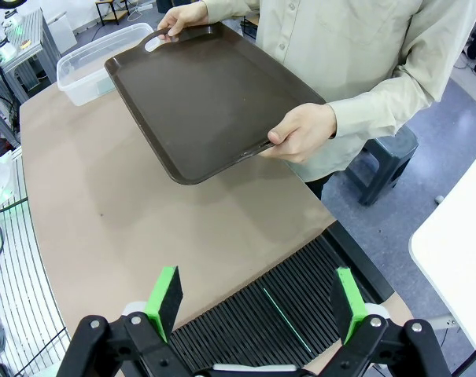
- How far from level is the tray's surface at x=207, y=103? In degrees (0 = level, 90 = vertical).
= 3 deg
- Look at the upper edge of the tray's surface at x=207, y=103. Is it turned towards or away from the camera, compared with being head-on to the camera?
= away
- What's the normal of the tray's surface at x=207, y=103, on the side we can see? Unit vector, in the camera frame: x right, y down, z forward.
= (0.03, -0.50, -0.87)
